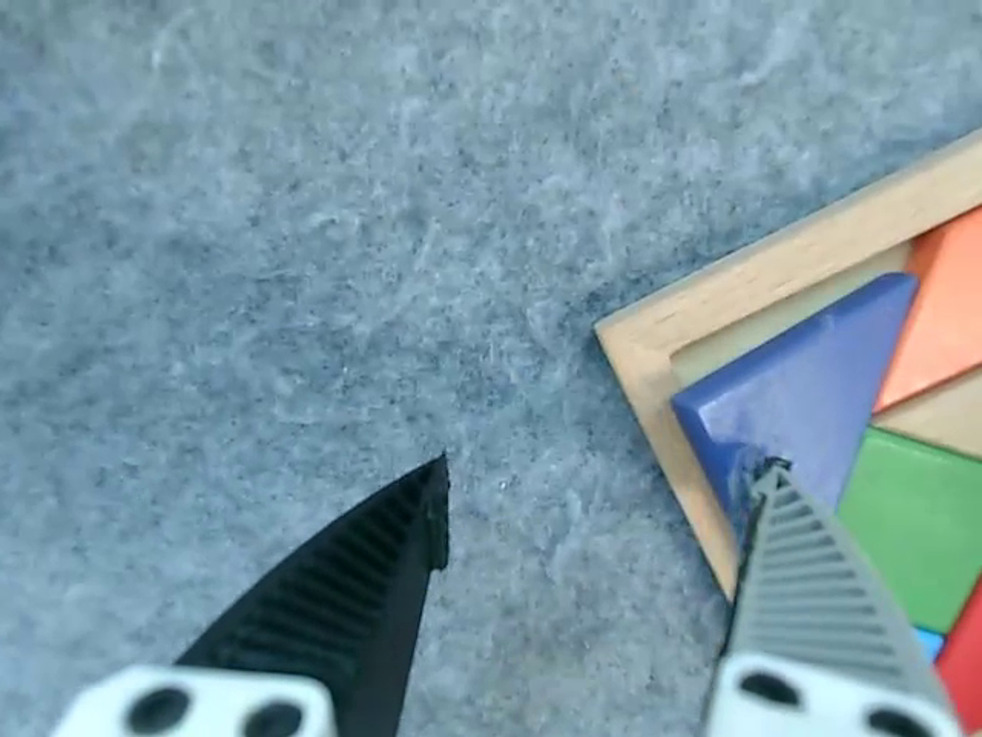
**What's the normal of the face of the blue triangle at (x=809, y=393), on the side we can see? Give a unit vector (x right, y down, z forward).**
x=0.09, y=0.19, z=-0.98

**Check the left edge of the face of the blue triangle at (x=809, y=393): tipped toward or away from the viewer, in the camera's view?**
toward

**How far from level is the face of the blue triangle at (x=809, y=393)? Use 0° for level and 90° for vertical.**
7°

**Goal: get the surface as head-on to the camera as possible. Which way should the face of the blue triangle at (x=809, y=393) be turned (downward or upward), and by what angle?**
turn it up by 15°

